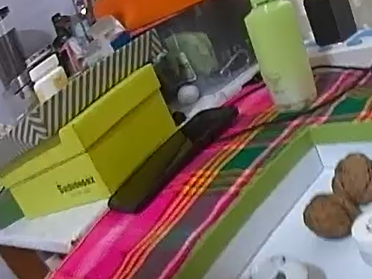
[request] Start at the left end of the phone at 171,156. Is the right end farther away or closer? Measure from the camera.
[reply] farther away
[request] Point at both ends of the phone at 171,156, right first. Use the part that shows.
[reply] 232,102 and 114,214
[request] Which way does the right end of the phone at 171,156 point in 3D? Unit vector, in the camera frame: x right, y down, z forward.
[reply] x=0.71, y=-0.59, z=0.38
